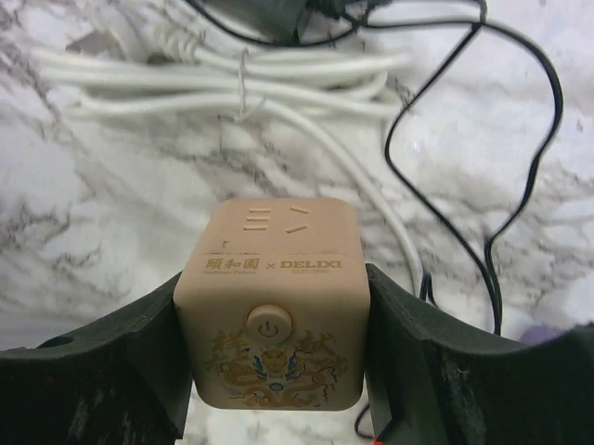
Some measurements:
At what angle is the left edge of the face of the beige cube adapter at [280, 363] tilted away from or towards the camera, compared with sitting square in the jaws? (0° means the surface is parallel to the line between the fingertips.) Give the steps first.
Normal (right, down, forward): x=-0.01, y=0.44, z=-0.90
Line between the fingertips: x=1.00, y=-0.02, z=-0.02
Result: 0 degrees.
